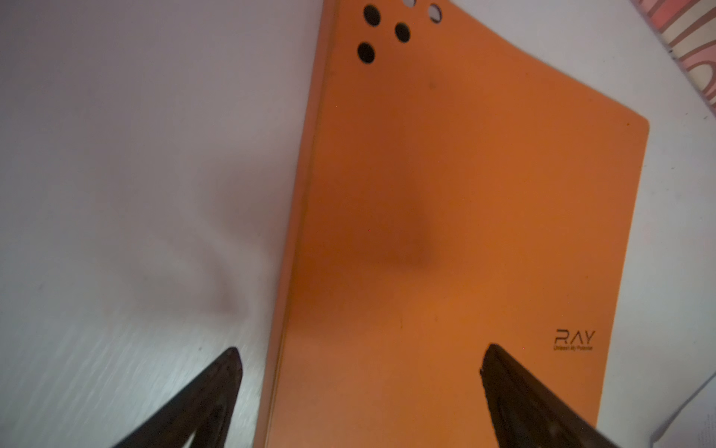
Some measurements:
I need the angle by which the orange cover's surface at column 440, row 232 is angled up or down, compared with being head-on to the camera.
down by 8°

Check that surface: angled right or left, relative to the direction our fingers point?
right

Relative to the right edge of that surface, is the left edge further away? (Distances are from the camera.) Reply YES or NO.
NO

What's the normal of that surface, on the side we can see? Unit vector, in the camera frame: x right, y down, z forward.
(0.29, 0.09, -0.95)

